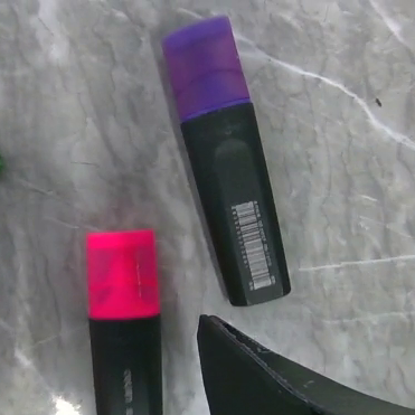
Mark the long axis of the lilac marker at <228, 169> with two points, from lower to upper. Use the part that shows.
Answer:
<260, 302> and <193, 24>
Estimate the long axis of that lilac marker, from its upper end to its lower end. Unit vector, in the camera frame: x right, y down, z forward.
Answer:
[0.25, 0.97, 0.03]
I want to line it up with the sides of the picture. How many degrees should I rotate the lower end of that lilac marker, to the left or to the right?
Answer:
Turn it left by 13°
